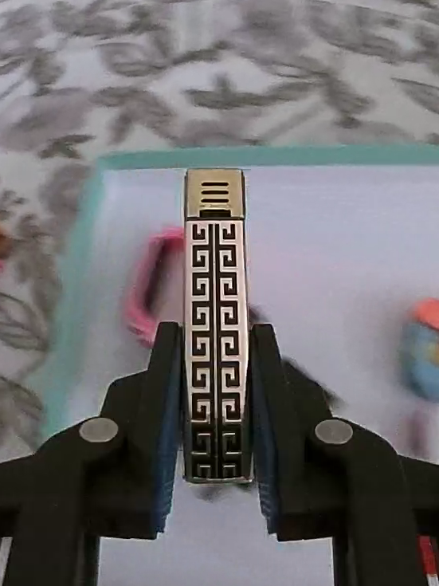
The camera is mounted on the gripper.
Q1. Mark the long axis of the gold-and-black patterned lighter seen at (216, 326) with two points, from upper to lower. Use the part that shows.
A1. (214, 168) and (218, 482)

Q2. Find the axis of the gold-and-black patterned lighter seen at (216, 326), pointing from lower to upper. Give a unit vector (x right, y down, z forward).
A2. (-0.02, -0.96, 0.27)

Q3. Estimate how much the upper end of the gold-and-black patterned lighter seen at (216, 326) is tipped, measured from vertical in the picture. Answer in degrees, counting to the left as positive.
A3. 1

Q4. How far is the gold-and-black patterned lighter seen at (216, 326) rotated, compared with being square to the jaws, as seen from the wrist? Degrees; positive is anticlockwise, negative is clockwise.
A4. 1

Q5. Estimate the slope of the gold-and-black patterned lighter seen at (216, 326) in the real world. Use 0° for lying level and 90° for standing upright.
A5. 5 deg

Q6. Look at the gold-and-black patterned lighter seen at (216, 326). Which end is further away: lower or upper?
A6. upper

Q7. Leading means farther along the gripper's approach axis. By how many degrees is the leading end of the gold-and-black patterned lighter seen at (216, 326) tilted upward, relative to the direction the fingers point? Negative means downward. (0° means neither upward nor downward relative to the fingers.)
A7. 49

